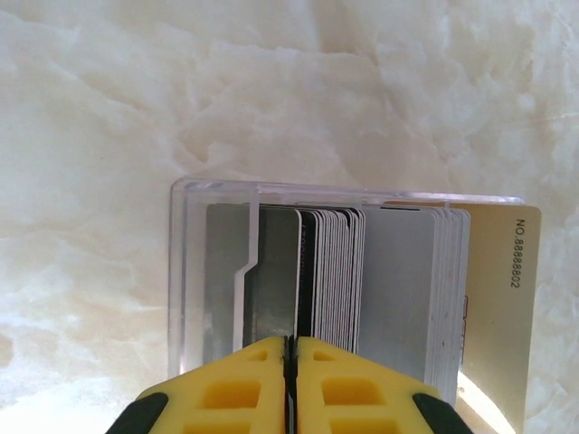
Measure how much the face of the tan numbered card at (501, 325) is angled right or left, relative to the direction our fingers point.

Left by 27°.

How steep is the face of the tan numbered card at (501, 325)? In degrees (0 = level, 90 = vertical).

50°.

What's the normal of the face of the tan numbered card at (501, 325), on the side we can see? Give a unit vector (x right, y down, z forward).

(-0.42, 0.00, -0.91)

